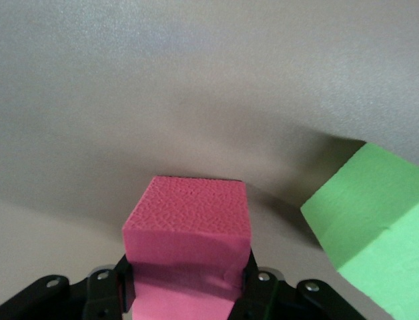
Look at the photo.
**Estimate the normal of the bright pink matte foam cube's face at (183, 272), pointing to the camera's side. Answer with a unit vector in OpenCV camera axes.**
(-0.05, 0.38, -0.92)

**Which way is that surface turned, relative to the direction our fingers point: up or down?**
down

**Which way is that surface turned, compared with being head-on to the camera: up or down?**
down

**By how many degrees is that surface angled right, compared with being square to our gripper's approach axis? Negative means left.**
-4

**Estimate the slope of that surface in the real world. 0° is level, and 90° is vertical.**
4°

